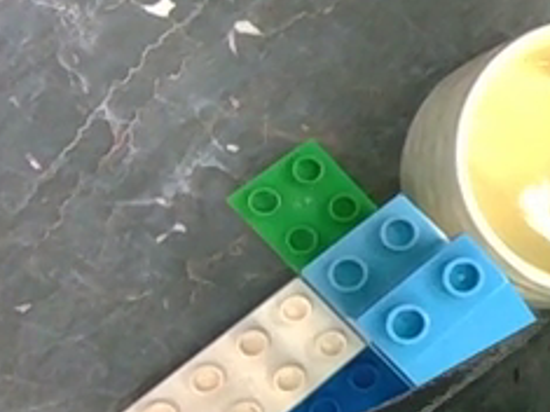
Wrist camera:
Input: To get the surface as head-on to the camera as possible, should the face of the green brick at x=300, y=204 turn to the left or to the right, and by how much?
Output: Turn it right by 2°
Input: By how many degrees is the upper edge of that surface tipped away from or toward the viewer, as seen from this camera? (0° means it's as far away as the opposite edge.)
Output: Away by 5°
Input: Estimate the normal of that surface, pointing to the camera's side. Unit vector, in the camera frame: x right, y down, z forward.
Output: [-0.05, -0.08, -1.00]
